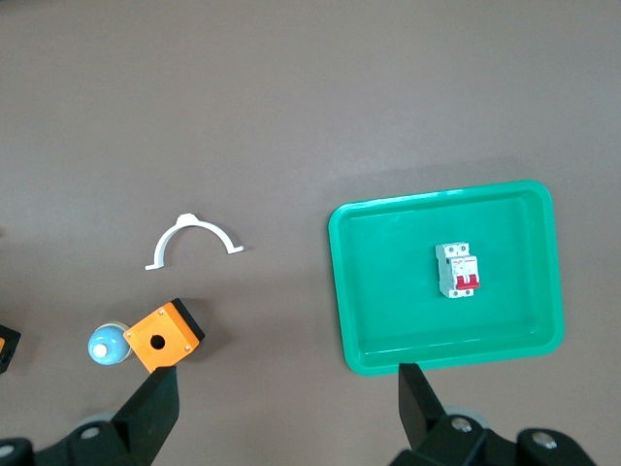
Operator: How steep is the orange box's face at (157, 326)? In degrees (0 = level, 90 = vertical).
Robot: 1 deg
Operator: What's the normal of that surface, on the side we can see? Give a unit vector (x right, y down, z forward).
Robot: (-0.03, 0.05, -1.00)
